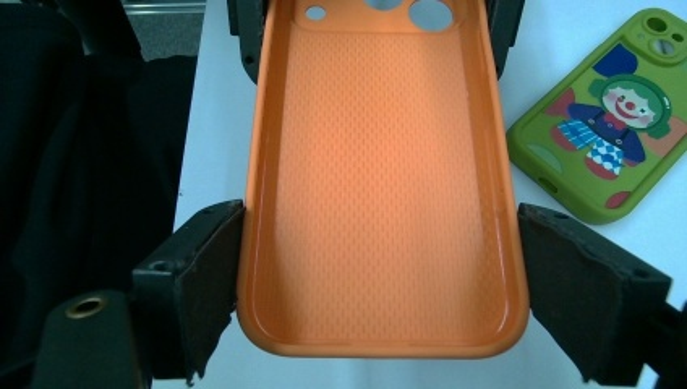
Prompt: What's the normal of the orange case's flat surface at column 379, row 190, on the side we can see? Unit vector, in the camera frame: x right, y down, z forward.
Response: [0.01, -0.34, -0.94]

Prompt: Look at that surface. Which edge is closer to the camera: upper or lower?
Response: Lower.

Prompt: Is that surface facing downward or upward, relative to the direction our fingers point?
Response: Up.

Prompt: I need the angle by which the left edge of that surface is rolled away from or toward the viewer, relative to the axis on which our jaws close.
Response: 0°.

